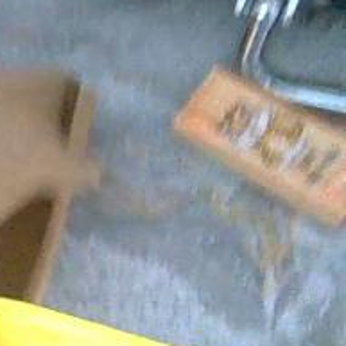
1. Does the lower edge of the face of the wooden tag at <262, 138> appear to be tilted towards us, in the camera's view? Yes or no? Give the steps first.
Normal (right, down, forward): [0.00, -0.20, -0.98]
Result: yes
